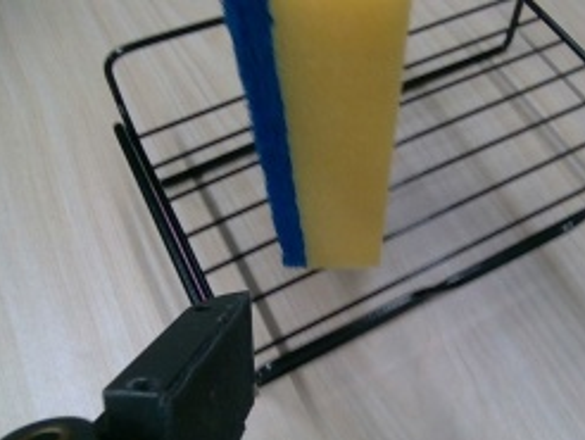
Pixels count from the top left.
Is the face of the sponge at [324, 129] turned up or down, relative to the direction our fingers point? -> Down.
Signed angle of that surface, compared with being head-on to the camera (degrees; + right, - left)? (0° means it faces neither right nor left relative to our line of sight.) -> -4
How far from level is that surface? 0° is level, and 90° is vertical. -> 87°.
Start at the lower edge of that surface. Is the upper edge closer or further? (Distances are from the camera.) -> Closer.
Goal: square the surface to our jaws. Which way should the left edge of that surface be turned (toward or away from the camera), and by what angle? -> Turn it 1° away from the camera.
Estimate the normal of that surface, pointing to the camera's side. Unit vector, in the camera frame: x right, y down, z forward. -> x=-0.07, y=0.83, z=-0.56
